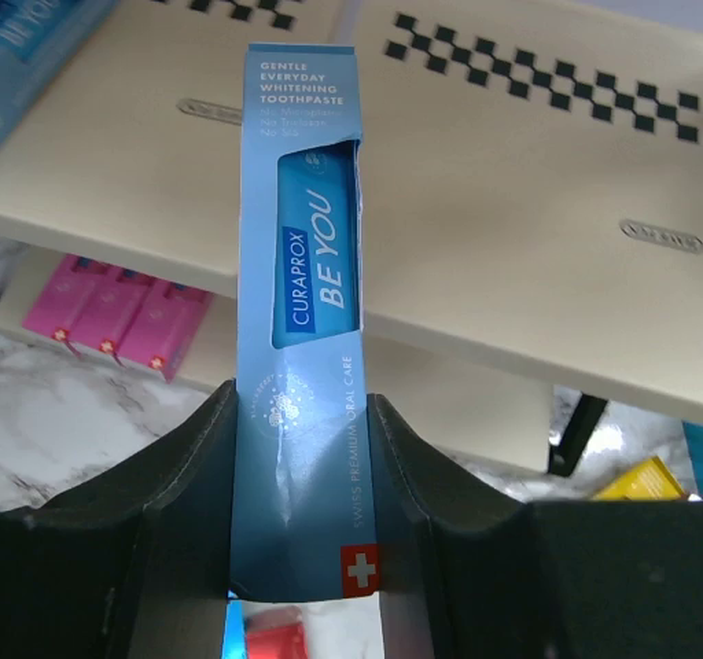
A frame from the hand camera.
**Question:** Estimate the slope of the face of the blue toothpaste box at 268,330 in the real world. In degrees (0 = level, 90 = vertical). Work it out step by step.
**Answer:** Normal (right, down, forward): [0.13, -0.33, -0.93]
Up: [0.13, -0.39, -0.91]
Result: 3 degrees

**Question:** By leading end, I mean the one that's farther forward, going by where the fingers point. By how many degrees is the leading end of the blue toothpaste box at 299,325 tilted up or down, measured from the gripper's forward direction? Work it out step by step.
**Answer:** Ends: upper 292,45; lower 306,600
Axis, lower to upper (right, down, forward): [-0.06, -0.94, 0.35]
Fingers: [-0.02, -0.76, 0.65]
Result: Up by 20 degrees

